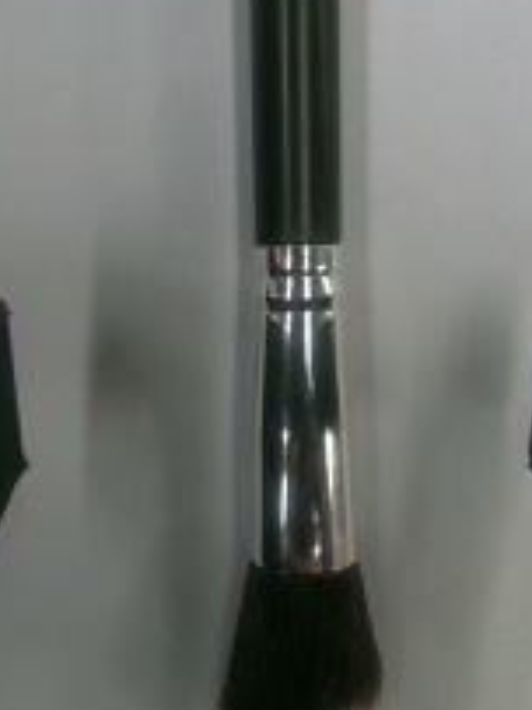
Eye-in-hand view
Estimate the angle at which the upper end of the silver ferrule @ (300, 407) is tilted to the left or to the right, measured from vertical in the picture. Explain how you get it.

Ends: upper (293, 245); lower (308, 572)
Result: Left by 3 degrees

